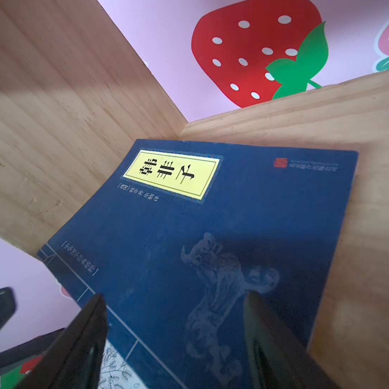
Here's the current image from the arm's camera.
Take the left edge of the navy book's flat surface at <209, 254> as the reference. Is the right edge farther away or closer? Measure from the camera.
Closer.
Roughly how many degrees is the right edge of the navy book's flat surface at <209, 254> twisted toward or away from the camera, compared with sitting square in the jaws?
29° toward.
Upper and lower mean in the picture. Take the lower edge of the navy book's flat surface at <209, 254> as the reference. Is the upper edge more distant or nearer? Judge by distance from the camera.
More distant.
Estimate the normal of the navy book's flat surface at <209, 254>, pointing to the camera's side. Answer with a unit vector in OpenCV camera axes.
[-0.43, -0.59, -0.68]
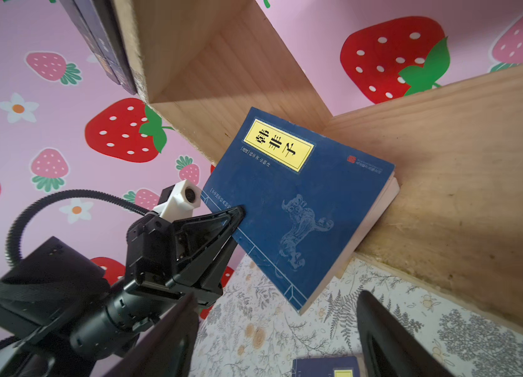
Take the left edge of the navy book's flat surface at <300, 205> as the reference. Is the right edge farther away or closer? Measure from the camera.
Closer.
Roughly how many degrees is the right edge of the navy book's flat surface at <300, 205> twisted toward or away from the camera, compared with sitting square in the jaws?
31° toward.
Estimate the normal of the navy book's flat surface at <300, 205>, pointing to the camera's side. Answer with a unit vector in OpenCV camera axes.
[-0.57, -0.36, -0.74]
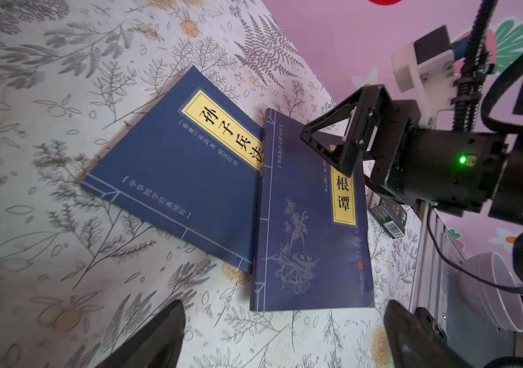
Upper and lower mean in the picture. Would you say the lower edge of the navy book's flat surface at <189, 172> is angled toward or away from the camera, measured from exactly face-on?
Toward.
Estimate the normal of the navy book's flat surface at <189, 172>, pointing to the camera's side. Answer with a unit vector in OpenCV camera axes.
[0.46, -0.33, -0.83]
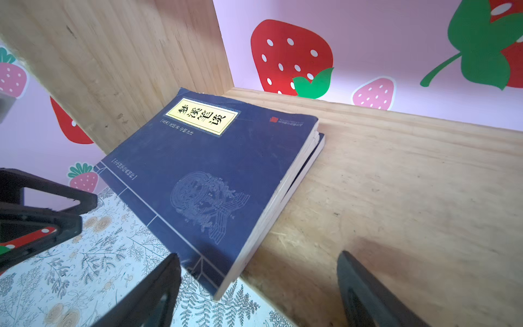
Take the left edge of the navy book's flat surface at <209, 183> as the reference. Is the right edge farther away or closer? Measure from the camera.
Closer.
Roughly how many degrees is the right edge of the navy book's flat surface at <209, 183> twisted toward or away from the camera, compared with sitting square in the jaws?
13° toward.
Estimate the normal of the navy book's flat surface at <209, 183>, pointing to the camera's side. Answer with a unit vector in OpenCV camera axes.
[-0.21, -0.63, -0.75]
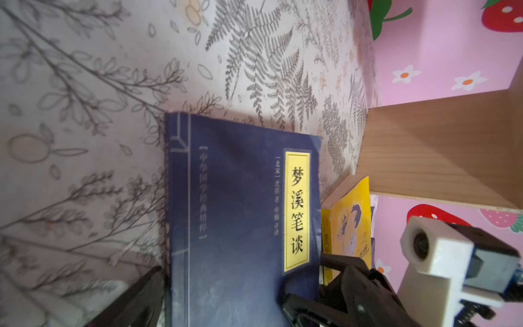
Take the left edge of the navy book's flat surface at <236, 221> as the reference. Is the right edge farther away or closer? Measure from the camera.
Farther away.
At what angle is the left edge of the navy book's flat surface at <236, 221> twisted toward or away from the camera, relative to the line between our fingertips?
39° toward.
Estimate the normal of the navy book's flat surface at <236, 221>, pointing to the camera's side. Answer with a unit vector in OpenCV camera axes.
[0.67, 0.01, -0.74]
